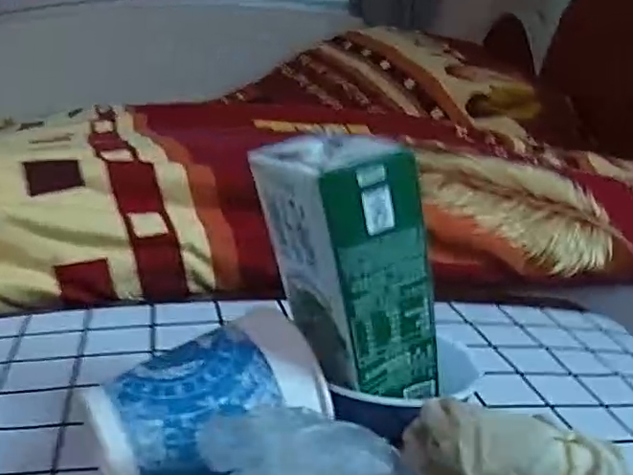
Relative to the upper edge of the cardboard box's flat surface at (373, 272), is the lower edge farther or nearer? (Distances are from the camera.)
farther
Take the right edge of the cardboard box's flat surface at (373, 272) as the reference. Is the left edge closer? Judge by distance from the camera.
yes
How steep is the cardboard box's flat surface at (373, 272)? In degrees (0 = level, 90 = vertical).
89°
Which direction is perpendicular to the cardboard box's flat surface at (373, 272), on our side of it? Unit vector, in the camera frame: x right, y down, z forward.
(0.48, 0.27, -0.84)
